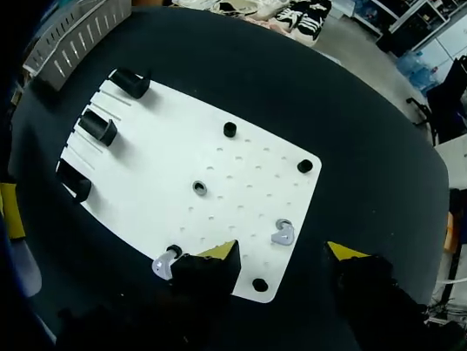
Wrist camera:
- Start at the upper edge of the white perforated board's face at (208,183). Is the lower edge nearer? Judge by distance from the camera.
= yes
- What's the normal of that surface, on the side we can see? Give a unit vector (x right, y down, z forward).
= (0.05, -0.20, -0.98)
